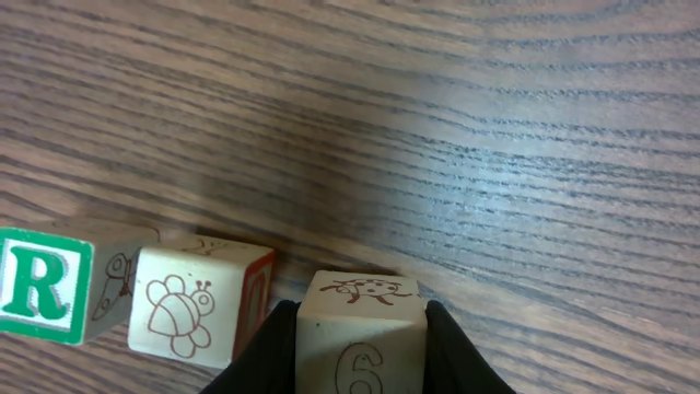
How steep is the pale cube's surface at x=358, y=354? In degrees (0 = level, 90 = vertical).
2 degrees
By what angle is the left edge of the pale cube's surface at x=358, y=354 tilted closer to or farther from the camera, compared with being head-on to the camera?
2 degrees farther
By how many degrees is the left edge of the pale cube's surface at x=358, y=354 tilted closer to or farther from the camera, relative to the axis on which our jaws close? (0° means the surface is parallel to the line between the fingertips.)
3 degrees farther
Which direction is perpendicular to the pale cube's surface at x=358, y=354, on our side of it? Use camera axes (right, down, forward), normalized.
(-0.05, 0.06, -1.00)
